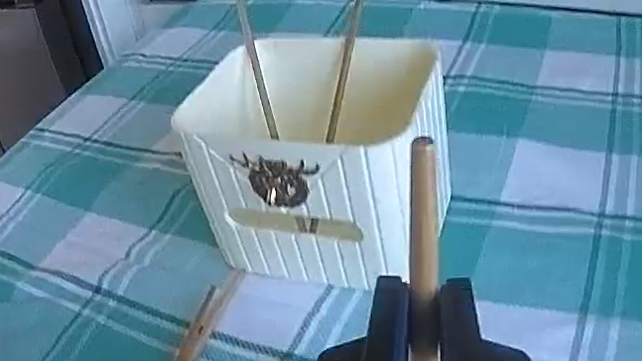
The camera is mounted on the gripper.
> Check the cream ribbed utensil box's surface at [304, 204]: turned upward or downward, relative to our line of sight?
Down
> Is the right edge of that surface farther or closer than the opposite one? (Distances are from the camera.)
Closer
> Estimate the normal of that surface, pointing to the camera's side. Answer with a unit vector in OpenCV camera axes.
[-0.33, 0.65, -0.69]
